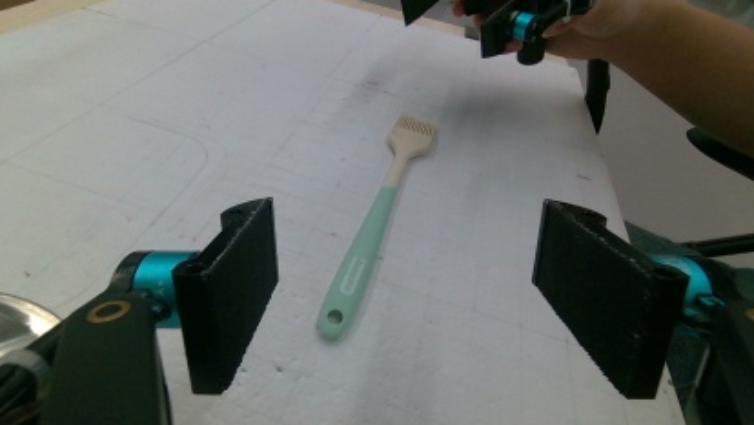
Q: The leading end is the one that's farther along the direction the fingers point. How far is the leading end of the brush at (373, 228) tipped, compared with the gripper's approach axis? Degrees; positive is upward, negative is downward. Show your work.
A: Ends: upper (418, 118); lower (327, 340)
Axis, lower to upper (right, down, forward): [0.27, -0.65, 0.71]
Fingers: [-0.02, -0.32, 0.95]
Result: 24
